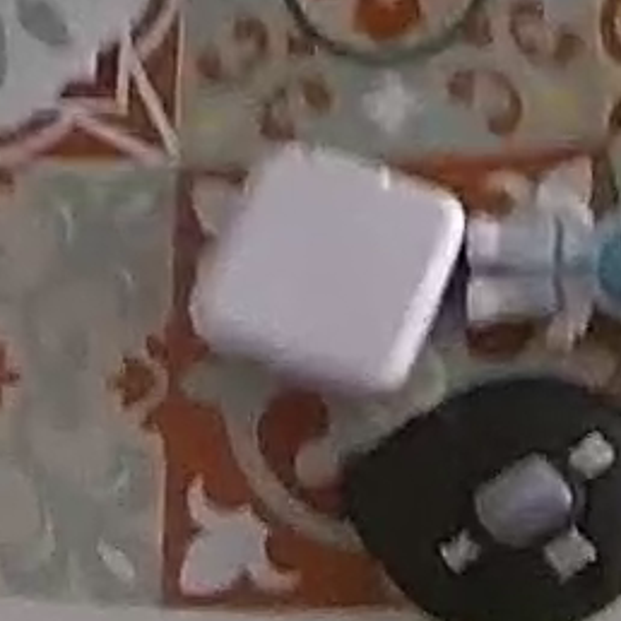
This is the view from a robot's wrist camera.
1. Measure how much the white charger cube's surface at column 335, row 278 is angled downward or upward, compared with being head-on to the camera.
12 degrees upward
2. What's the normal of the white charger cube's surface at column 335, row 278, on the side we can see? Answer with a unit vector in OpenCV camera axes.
x=-0.04, y=-0.19, z=-0.98
